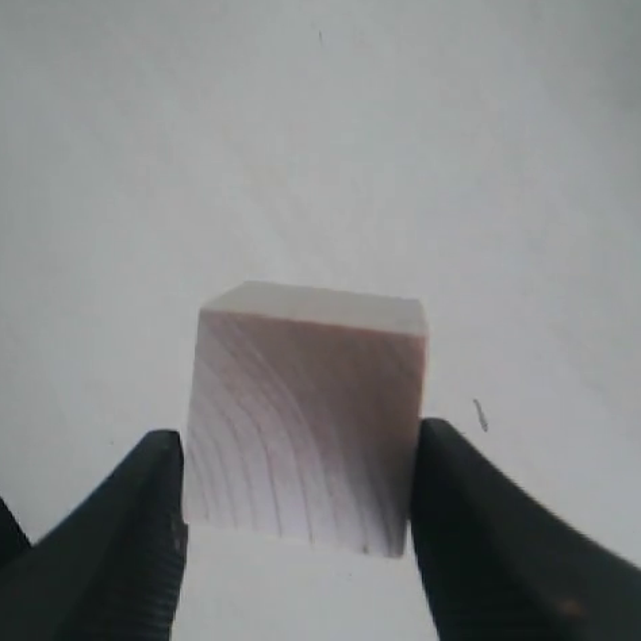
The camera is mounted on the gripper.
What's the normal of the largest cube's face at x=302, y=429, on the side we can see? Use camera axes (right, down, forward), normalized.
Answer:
(-0.12, 0.10, -0.99)
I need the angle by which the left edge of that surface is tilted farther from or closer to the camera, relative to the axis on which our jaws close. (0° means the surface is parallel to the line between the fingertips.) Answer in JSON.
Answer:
{"direction": "farther", "degrees": 11}
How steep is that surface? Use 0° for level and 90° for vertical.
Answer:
5°
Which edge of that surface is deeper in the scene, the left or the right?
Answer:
left
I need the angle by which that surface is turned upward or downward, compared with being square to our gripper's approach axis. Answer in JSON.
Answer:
{"direction": "up", "degrees": 17}
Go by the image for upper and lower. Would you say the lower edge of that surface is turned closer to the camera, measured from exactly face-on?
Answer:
no
